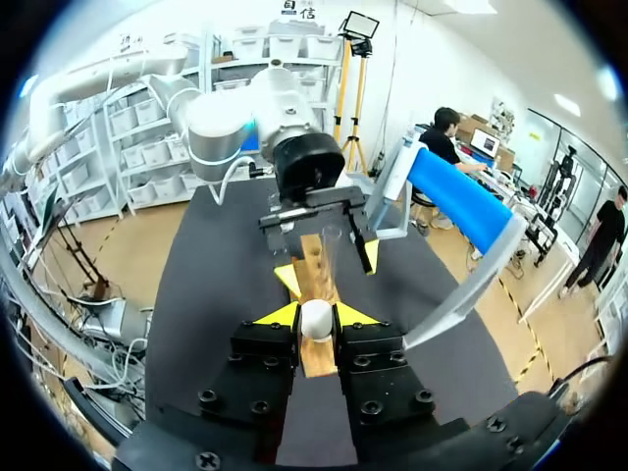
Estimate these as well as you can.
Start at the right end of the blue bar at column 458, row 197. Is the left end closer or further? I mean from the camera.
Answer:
Further.
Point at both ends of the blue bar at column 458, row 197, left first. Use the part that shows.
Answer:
column 413, row 160 and column 498, row 238
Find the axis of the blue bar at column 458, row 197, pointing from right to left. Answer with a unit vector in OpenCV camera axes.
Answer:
[-0.19, -0.67, 0.72]
